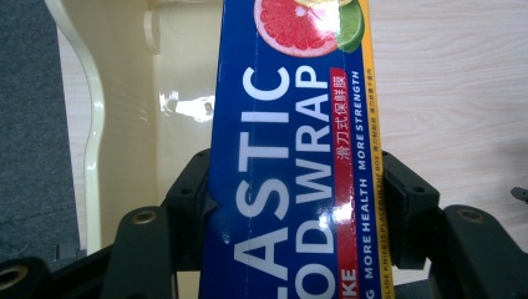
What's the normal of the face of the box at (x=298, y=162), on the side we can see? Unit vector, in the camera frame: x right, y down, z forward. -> (0.02, -0.26, -0.97)
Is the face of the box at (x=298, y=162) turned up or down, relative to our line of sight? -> Up.
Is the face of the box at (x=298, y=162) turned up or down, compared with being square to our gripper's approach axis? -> Up.
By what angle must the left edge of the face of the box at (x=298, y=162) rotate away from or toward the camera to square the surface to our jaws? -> Turn it away from the camera by 1°.
